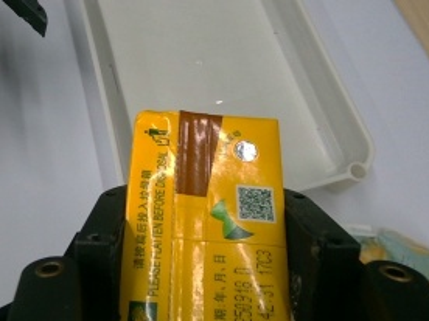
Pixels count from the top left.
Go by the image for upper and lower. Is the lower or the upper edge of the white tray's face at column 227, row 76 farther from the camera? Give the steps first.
Normal (right, down, forward): (0.13, -0.40, -0.91)
Result: The upper edge

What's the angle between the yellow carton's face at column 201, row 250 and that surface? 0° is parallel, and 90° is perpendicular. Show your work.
Normal (right, down, forward): (0.13, -0.42, -0.90)
Other normal: (0.13, -0.40, -0.91)
Result: 1 deg

